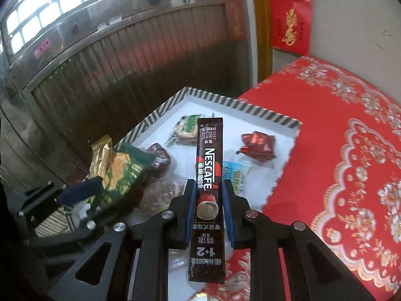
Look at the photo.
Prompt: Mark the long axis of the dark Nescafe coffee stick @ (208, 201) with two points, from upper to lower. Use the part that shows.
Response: (210, 117) and (206, 283)

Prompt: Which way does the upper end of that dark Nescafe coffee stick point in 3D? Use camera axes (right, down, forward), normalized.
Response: [0.05, -0.80, 0.59]

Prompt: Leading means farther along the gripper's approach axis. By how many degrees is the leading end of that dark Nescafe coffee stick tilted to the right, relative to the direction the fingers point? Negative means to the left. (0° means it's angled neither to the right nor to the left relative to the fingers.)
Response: 2

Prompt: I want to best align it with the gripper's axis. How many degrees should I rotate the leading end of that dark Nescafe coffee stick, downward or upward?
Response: Turn it down by 36°

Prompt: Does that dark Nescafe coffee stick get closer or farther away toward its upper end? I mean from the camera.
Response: Farther away

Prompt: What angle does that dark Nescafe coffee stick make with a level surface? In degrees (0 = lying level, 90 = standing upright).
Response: 0°

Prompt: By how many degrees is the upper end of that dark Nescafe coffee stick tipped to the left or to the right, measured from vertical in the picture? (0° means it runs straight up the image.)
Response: Right by 1°

